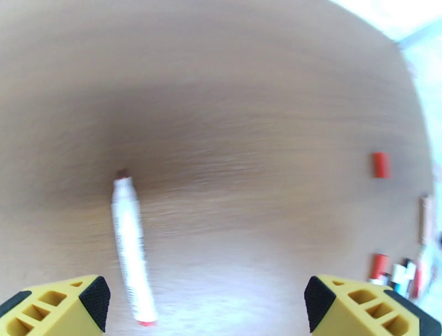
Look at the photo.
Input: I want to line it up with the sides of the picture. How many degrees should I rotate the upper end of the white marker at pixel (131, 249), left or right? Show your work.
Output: Ends: upper (122, 170); lower (147, 326)
Result: Turn it right by 9 deg
